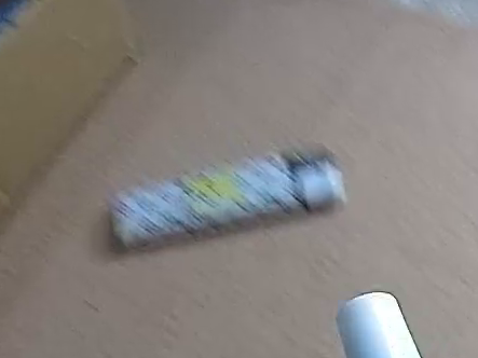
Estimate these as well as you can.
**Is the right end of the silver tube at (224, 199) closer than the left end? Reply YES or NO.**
YES

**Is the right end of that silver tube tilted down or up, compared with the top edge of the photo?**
Up.

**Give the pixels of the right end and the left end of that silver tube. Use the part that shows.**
(342, 173) and (108, 228)

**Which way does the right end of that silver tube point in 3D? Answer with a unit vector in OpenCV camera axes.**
[0.97, -0.21, -0.13]

